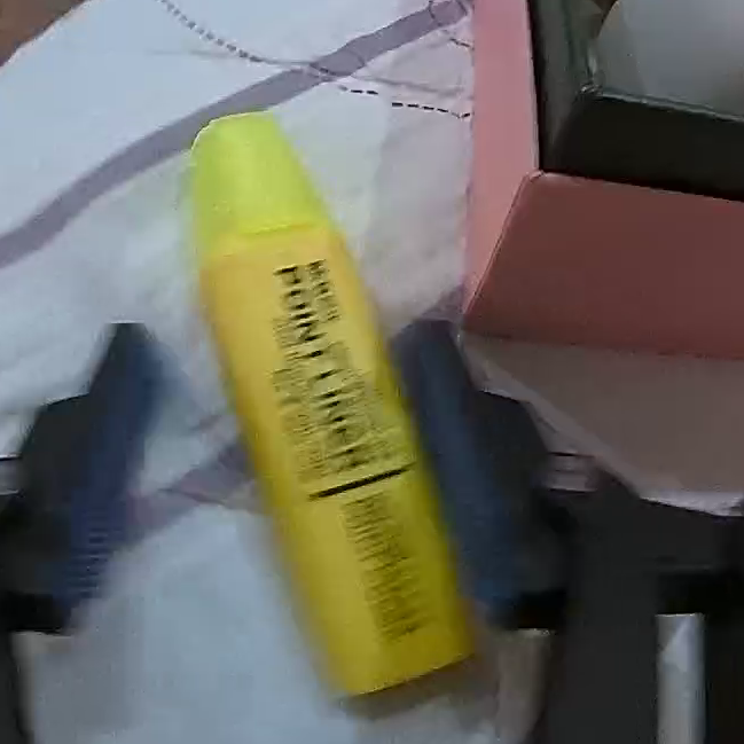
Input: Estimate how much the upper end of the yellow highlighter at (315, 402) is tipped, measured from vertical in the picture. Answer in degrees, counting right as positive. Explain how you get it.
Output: Ends: upper (229, 115); lower (403, 682)
Result: -17
